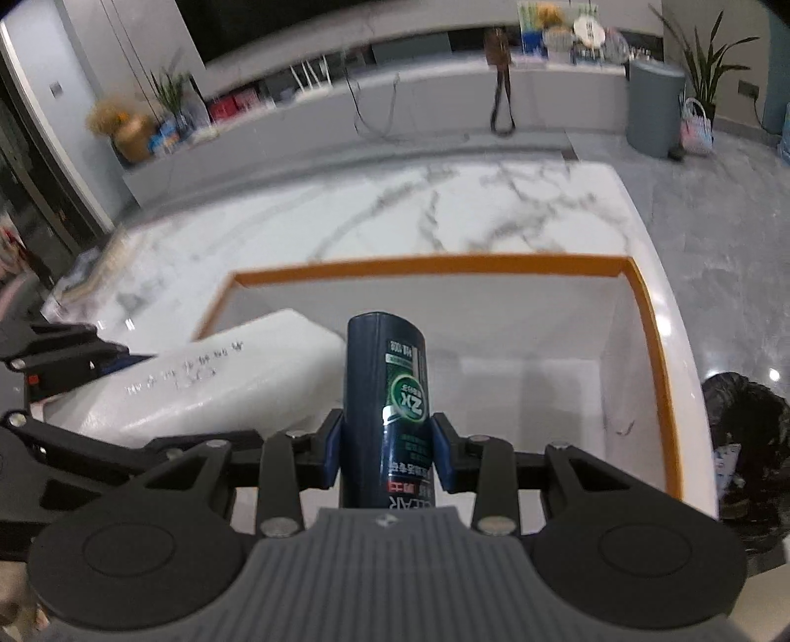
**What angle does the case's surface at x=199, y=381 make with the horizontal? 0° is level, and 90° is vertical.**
28 deg

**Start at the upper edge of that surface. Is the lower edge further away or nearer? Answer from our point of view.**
Nearer

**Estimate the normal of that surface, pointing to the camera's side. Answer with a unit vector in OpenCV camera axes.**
x=0.15, y=-0.84, z=-0.52

